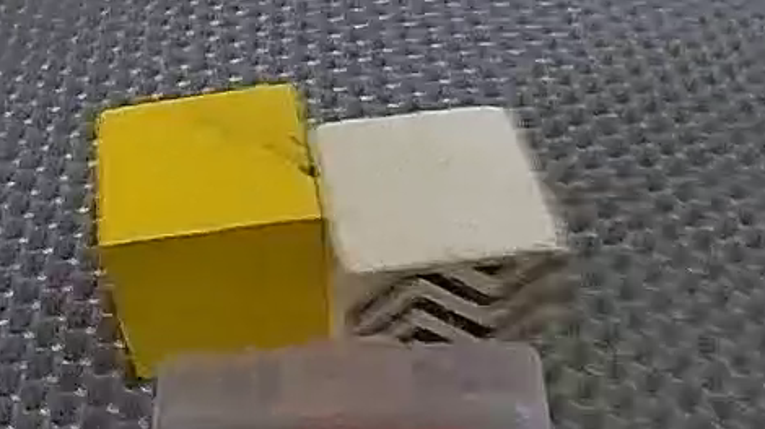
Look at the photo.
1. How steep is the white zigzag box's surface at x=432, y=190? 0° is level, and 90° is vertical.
2°
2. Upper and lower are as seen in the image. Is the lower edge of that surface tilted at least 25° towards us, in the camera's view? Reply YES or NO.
YES
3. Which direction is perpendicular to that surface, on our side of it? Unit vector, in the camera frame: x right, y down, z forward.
[-0.02, -0.66, -0.75]
